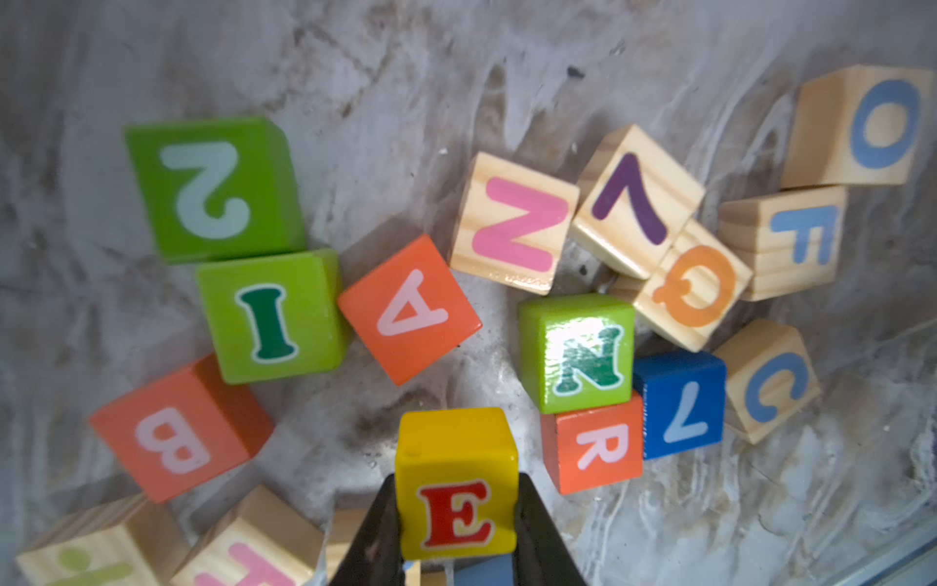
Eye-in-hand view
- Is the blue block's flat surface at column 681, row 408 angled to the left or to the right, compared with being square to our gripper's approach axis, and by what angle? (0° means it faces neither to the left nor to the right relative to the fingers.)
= 8° right
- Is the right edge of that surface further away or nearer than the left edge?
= further away
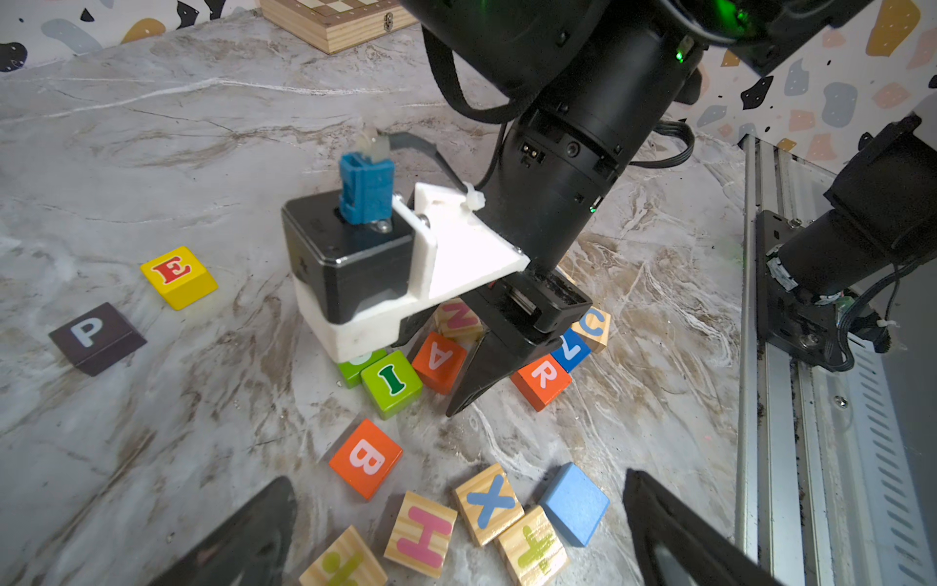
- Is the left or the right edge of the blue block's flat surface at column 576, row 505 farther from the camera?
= right
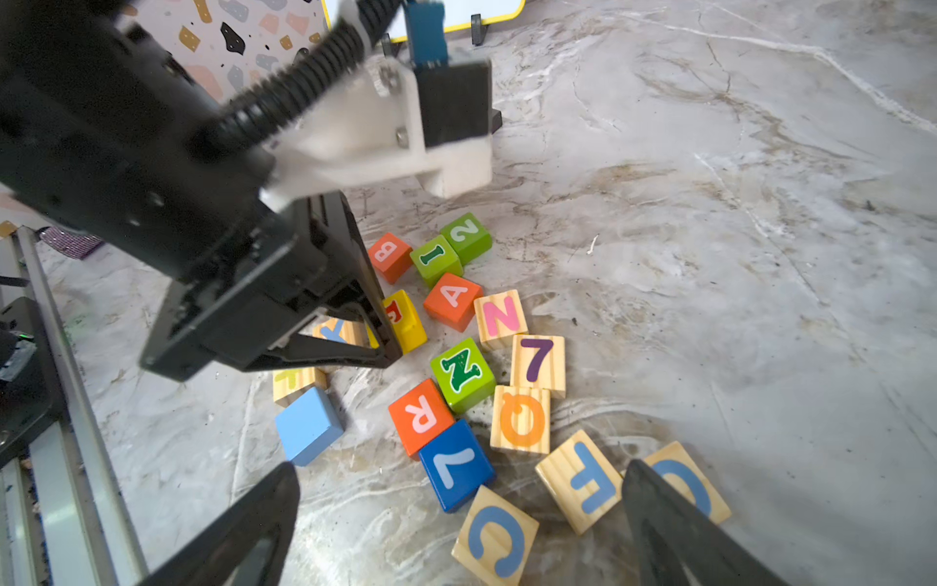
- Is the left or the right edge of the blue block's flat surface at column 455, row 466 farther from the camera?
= left
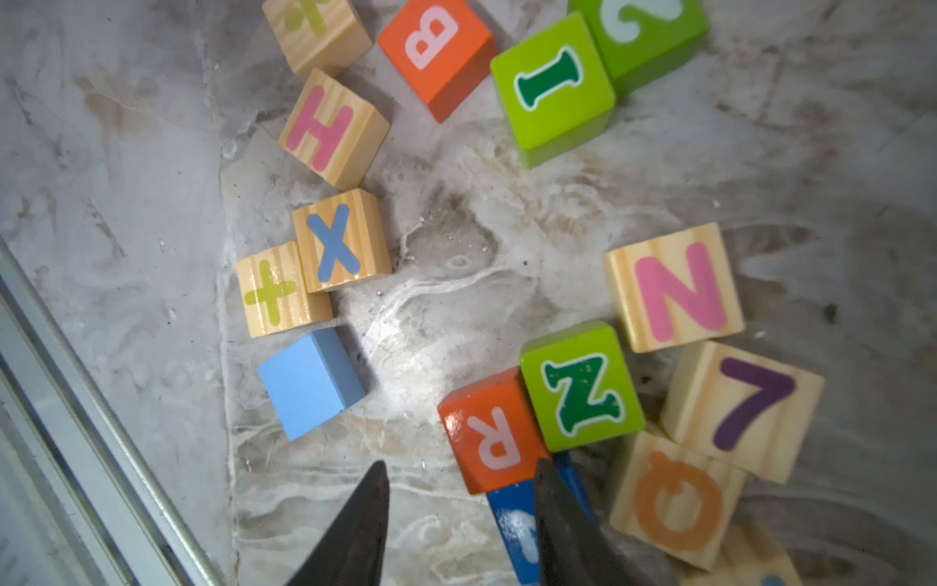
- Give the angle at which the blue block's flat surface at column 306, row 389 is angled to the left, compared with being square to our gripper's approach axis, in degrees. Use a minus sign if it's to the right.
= 14
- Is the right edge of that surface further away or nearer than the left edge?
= nearer
